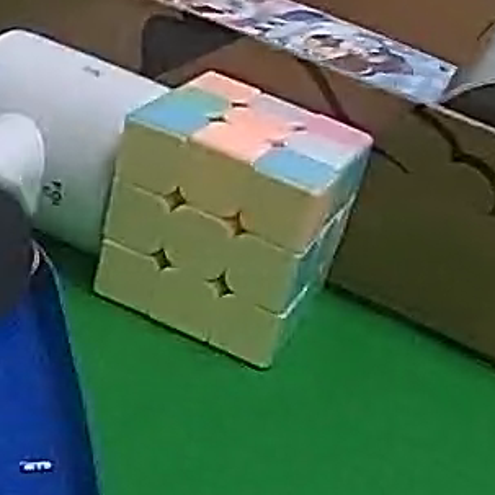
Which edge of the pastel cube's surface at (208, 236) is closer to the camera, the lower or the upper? Upper.
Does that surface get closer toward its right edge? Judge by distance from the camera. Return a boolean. True
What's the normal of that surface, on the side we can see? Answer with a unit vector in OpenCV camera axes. [-0.30, 0.27, -0.92]
